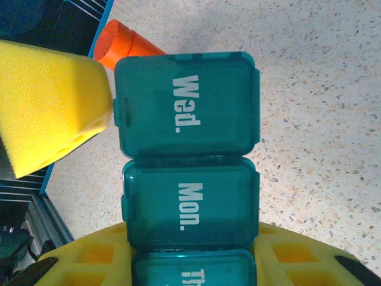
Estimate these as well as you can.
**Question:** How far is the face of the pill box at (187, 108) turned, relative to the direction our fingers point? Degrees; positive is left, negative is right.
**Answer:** 2

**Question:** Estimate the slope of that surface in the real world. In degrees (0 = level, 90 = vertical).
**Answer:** 46 degrees.

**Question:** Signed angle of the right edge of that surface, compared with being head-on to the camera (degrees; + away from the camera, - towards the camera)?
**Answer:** -3

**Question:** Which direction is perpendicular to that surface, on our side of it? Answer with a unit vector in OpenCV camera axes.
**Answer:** (-0.04, 0.11, -0.99)

